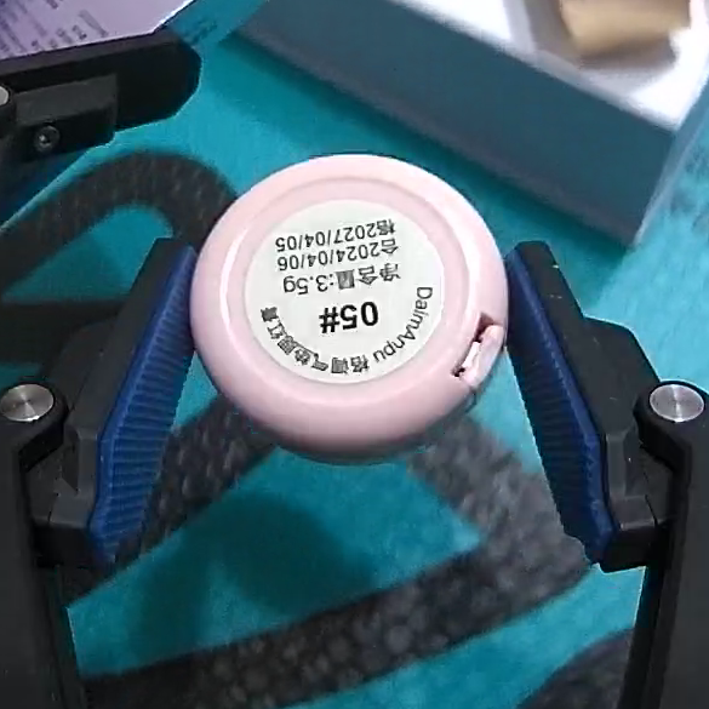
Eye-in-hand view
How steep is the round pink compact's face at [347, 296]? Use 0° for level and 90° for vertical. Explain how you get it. Normal (right, down, forward): [-0.08, -0.28, -0.96]
Up: [-0.12, -0.32, -0.94]
Result: 3 degrees
